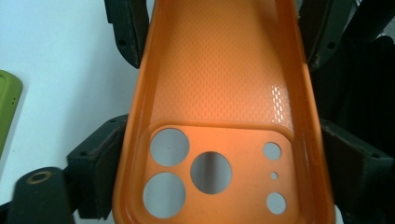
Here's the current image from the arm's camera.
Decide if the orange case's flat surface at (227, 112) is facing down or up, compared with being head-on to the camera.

up

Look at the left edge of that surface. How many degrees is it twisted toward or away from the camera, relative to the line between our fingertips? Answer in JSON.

{"direction": "away", "degrees": 1}

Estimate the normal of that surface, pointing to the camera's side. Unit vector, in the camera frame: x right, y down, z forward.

x=-0.01, y=-0.39, z=-0.92

